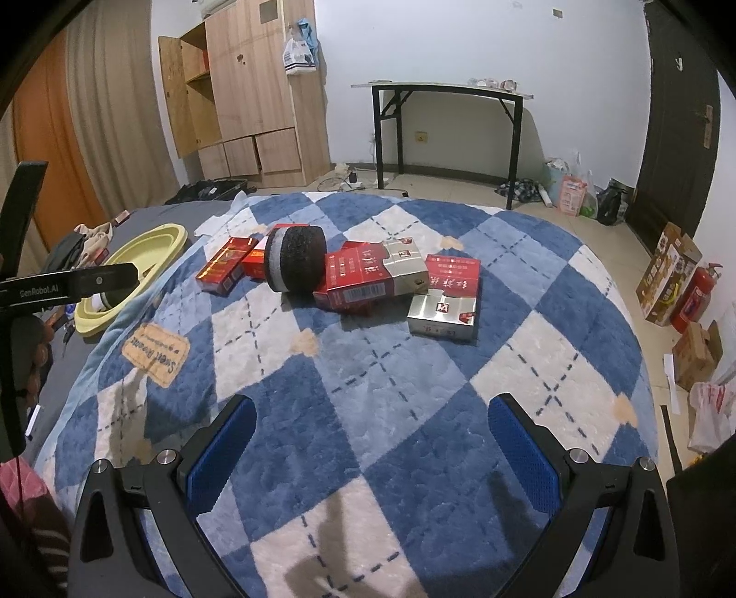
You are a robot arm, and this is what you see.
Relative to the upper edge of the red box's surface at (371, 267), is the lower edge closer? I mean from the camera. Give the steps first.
Normal (right, down, forward): (-0.14, -0.69, -0.71)
Result: yes
